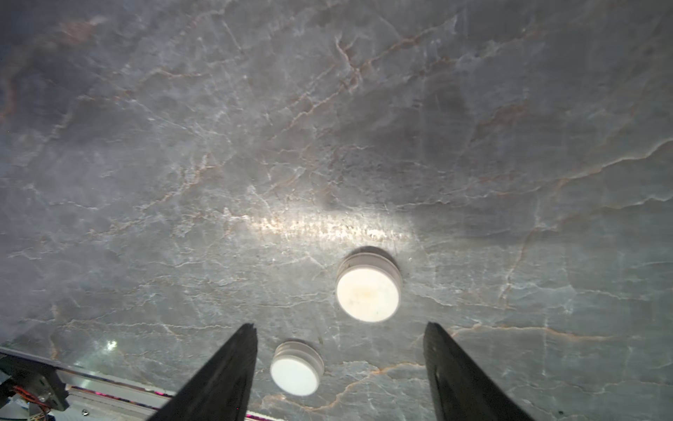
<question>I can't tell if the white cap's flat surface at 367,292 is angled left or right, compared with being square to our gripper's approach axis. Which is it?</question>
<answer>Left.</answer>
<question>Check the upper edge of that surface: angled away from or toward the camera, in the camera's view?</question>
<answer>Toward.</answer>
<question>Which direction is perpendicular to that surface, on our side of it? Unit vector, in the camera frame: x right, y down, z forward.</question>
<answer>(-0.21, 0.33, -0.92)</answer>
